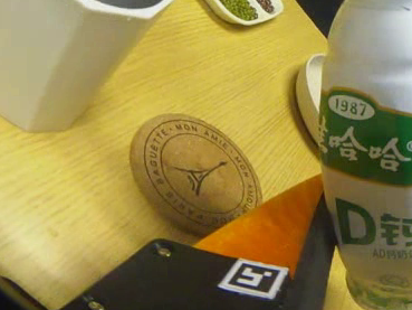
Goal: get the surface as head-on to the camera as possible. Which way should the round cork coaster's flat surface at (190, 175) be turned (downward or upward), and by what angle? Turn it 30 degrees downward
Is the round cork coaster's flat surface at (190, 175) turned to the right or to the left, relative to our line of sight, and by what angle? 32 degrees to the right
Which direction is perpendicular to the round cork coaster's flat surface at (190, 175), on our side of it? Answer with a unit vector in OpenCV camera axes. [0.52, -0.48, -0.71]
